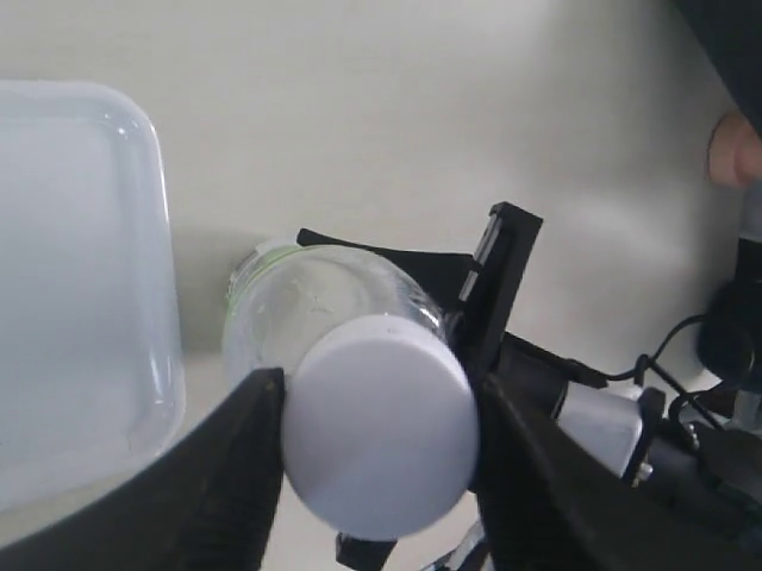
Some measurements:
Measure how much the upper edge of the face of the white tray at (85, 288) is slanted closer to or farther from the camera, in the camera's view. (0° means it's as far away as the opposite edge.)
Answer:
14° closer
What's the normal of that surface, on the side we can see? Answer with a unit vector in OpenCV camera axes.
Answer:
(0.55, 0.23, -0.81)
